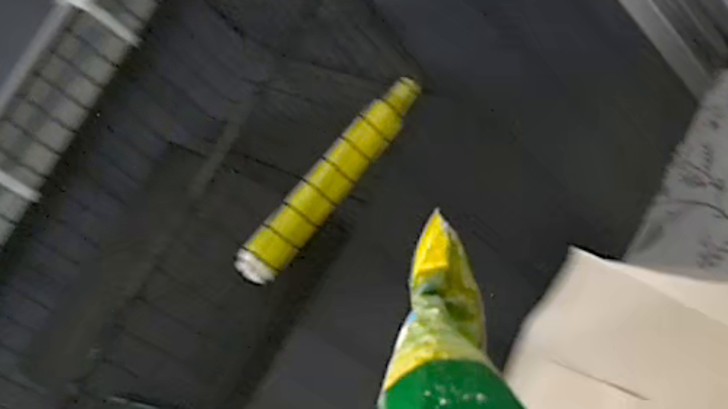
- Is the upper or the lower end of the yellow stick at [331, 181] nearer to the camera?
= the lower end
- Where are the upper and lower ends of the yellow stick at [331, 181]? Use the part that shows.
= [416, 80] and [245, 282]
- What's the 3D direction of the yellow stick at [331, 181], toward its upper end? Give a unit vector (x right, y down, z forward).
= [0.62, -0.71, 0.34]
